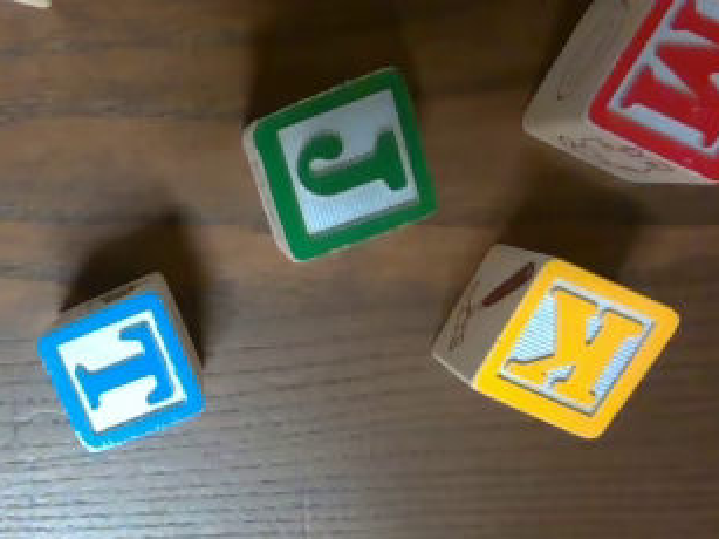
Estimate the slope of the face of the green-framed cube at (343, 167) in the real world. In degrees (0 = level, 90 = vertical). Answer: 0 degrees
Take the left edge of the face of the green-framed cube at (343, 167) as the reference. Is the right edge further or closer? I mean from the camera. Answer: further
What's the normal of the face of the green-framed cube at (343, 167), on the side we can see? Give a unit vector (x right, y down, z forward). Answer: x=0.19, y=0.12, z=-0.97
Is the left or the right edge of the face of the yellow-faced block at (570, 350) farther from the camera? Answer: the right edge
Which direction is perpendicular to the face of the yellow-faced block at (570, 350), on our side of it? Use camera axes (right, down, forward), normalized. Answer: x=0.19, y=0.12, z=-0.97
